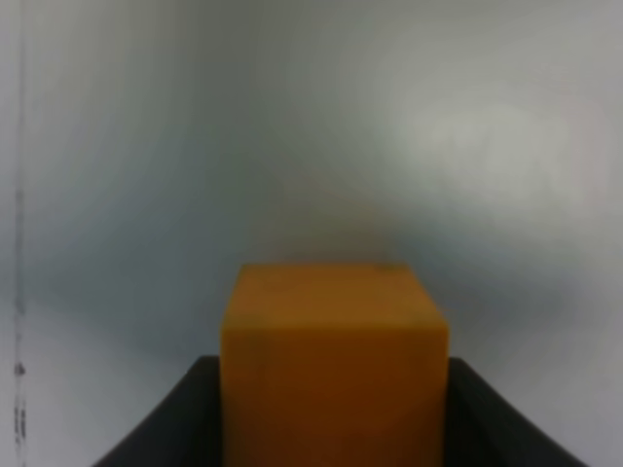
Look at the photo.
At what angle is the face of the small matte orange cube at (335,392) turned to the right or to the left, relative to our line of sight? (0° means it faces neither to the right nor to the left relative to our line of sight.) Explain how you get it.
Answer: Normal (right, down, forward): [0.04, 0.16, -0.99]
Result: to the right by 5 deg
